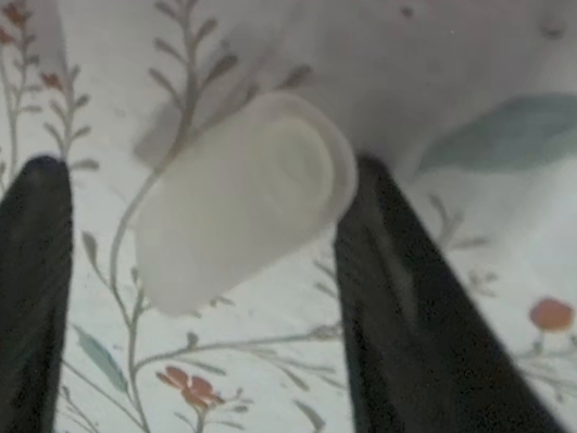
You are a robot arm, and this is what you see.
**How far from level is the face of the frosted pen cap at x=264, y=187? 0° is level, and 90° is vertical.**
24°

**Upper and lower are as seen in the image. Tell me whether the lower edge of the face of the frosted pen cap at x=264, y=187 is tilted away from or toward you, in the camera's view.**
away

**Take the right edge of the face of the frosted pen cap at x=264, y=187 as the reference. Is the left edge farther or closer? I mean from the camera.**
farther

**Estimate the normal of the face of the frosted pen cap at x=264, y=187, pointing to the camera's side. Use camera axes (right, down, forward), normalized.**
(-0.40, 0.57, -0.71)

